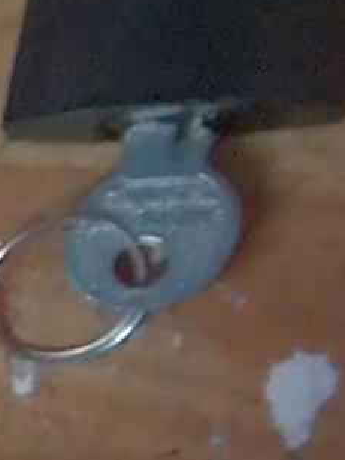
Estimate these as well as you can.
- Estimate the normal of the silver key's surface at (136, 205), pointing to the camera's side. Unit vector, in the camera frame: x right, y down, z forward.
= (-0.06, -0.13, -0.99)
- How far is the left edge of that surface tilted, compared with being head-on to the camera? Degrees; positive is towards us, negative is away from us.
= -5
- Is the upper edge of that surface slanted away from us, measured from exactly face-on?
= yes
